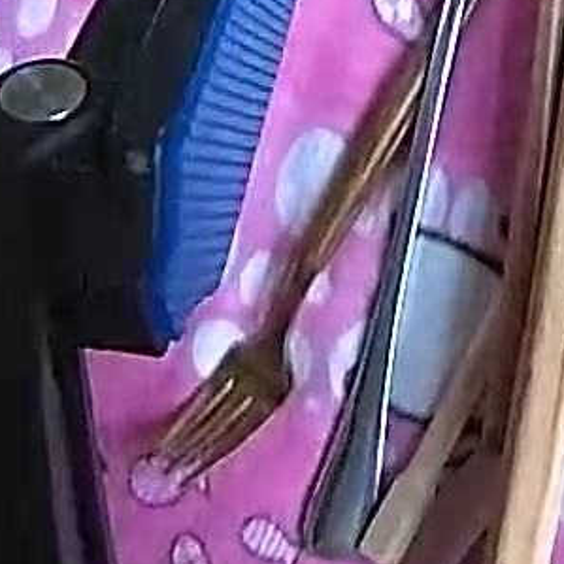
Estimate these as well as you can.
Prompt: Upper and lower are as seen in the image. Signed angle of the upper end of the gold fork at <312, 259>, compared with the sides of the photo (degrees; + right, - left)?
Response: 28

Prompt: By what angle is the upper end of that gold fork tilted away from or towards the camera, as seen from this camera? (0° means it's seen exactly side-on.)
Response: Towards by 9°.

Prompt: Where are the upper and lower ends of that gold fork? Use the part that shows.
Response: <434, 25> and <186, 486>

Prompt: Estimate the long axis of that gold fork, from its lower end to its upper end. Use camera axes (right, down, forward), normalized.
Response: [0.46, -0.87, -0.17]

